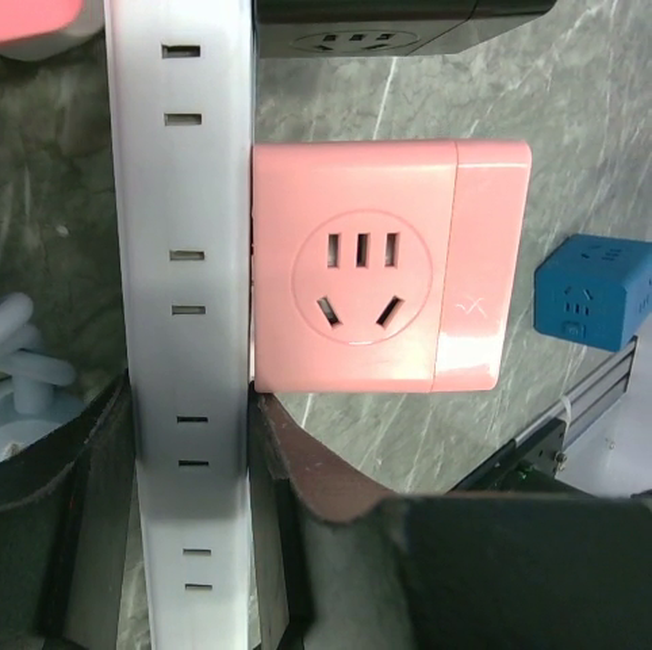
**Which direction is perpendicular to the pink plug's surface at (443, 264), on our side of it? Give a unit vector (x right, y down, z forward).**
x=0.14, y=0.30, z=-0.94

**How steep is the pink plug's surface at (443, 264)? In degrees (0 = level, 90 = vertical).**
39°

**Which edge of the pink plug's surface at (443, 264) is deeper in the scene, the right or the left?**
right

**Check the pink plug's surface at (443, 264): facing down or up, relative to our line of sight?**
down

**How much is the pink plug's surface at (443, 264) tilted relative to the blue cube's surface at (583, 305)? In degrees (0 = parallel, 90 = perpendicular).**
53°

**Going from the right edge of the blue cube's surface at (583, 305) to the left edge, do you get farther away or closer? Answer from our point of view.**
farther away

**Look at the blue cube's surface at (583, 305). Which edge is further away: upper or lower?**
lower

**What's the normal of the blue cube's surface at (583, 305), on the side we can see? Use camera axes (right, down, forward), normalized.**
x=-0.68, y=0.42, z=-0.60

